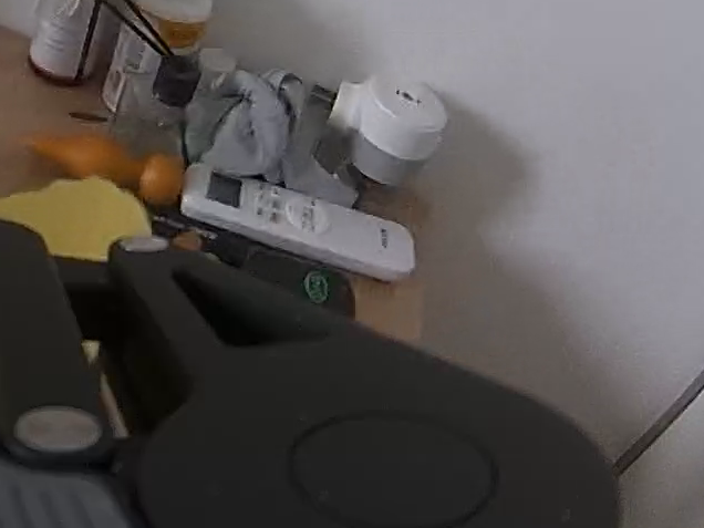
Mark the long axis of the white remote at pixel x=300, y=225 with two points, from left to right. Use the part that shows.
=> x=182, y=185 and x=416, y=263
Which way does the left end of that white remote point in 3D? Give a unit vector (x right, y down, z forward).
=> [-0.89, -0.30, -0.33]
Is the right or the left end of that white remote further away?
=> Right
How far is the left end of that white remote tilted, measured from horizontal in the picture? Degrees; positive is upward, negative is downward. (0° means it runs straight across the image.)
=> 18
